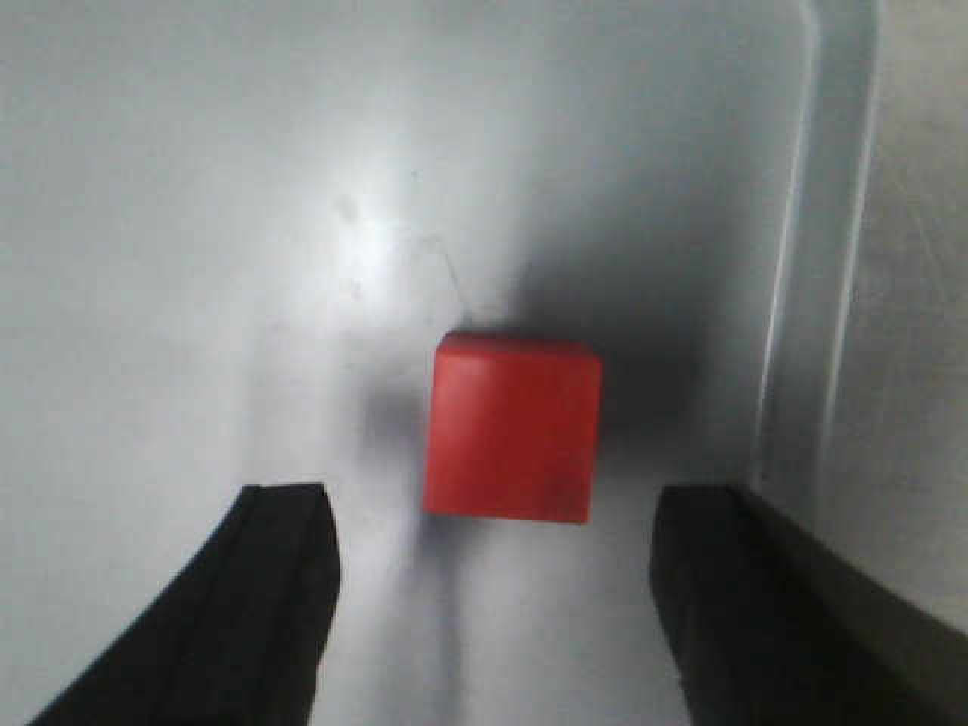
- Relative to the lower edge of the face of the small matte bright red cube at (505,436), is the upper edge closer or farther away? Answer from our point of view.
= Closer
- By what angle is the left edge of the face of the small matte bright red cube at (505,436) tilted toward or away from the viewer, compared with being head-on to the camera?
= 2° away
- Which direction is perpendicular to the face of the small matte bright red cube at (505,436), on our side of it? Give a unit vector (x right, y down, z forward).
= x=-0.06, y=0.11, z=-0.99
